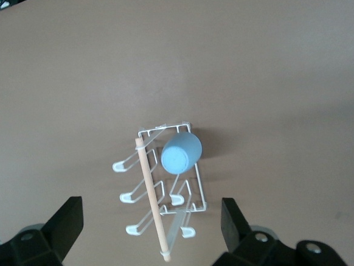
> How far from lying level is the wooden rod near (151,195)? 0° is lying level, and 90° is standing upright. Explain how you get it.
Ends: upper (137,136); lower (167,262)
Axis, lower to upper (right, down, forward): [-0.21, -0.96, -0.18]
Up: [-0.20, 0.22, -0.95]
Result: 0 degrees
